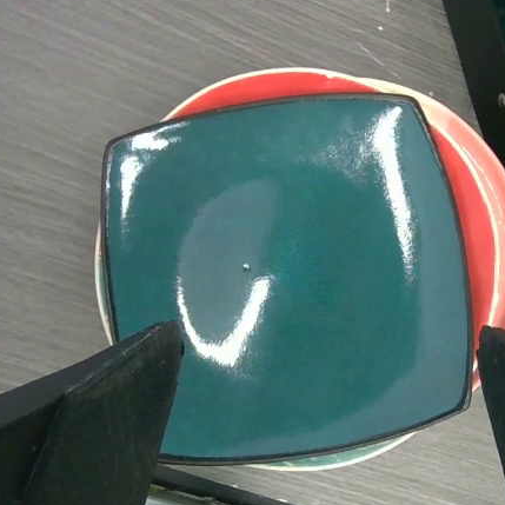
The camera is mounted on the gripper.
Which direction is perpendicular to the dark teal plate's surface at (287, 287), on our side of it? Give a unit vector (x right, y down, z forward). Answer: [-0.16, -0.08, -0.98]
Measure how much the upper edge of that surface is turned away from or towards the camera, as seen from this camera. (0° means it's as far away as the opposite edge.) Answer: 1° away from the camera
